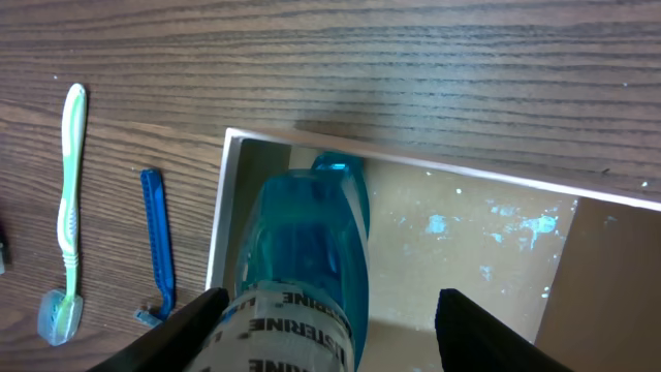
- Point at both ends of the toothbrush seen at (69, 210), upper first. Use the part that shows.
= (76, 83) and (62, 343)
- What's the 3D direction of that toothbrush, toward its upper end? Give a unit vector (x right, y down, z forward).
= x=0.16, y=-0.98, z=-0.13
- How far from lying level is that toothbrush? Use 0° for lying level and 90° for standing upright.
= 1°.
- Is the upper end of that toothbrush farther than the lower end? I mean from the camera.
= No.
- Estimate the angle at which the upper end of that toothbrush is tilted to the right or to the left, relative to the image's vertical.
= Right by 3°.
